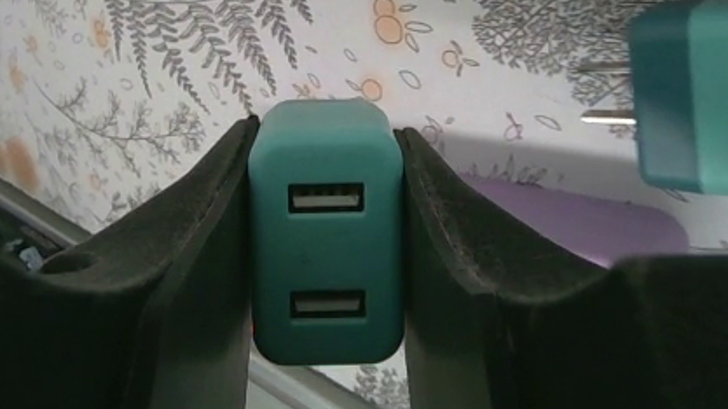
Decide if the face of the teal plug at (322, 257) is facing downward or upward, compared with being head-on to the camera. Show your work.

Normal (right, down, forward): [0.04, 0.27, -0.96]
Result: Downward.

